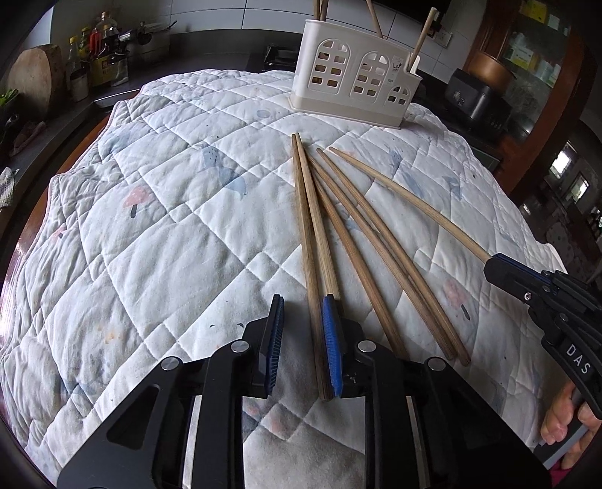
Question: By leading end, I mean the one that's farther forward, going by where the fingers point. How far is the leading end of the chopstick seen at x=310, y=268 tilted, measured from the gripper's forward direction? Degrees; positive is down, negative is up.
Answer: -40

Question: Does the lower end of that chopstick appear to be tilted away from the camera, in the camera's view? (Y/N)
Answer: N

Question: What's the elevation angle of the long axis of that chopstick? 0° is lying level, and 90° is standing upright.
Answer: 0°

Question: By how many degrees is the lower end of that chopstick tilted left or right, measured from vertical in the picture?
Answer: right by 7°

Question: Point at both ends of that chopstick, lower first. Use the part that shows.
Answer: x=325, y=400 and x=293, y=135

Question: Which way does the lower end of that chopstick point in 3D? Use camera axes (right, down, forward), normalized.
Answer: [0.08, 0.82, -0.57]

